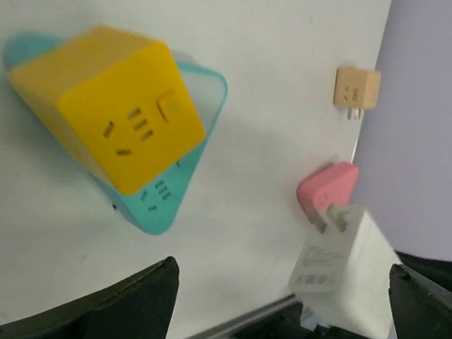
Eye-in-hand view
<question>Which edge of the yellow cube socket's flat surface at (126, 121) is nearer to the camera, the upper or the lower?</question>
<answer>upper</answer>
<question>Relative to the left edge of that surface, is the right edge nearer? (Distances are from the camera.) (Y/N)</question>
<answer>N</answer>
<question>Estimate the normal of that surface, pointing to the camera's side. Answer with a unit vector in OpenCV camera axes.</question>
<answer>[0.63, 0.32, -0.70]</answer>
